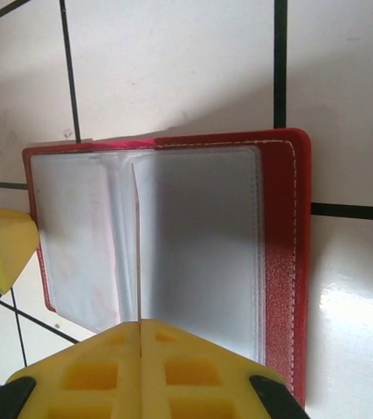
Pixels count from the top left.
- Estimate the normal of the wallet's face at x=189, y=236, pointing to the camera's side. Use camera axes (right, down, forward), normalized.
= x=-0.55, y=0.21, z=-0.81
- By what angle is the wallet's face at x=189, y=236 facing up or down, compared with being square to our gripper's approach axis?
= 11 degrees up
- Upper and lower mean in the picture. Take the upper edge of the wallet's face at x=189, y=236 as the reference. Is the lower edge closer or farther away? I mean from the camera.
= farther away
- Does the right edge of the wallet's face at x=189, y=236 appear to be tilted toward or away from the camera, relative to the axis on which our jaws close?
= toward
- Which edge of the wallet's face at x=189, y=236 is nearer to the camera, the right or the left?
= right
